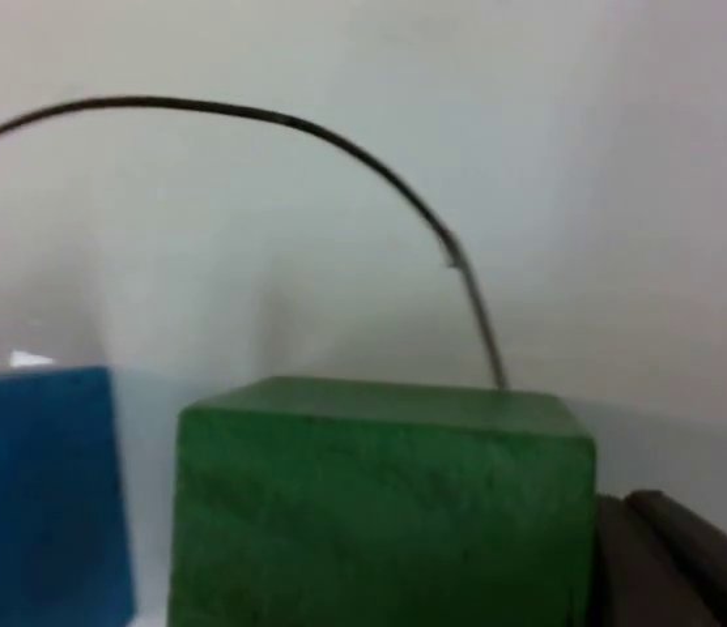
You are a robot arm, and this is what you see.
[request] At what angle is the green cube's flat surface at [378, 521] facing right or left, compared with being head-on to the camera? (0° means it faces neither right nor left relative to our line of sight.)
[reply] left by 4 degrees
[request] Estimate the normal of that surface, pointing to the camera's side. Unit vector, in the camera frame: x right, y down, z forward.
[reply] [-0.08, -0.05, -1.00]
